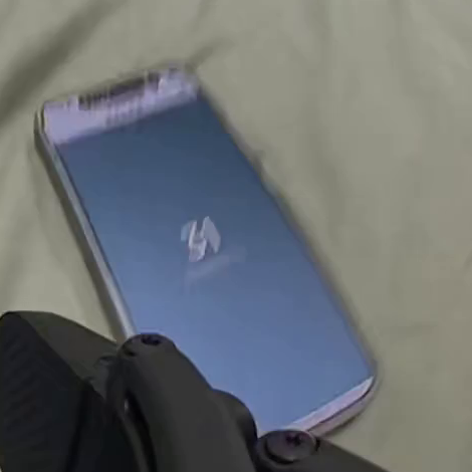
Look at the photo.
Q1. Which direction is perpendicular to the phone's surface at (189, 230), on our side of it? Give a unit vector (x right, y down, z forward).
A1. [0.25, -0.53, -0.81]

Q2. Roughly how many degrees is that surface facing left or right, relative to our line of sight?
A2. 13° right

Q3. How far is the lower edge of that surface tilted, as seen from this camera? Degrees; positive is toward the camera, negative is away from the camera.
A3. 33

